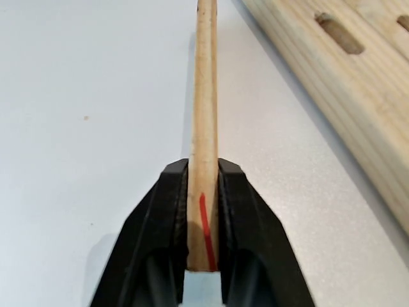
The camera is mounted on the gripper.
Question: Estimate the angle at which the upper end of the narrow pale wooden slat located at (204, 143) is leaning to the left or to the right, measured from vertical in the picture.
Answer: To the right by 1 degree

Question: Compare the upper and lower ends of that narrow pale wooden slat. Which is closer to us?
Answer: The lower end

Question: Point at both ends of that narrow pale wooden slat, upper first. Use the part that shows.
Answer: (207, 0) and (202, 271)

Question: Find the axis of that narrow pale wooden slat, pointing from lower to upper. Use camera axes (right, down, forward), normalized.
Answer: [0.02, -0.90, 0.44]

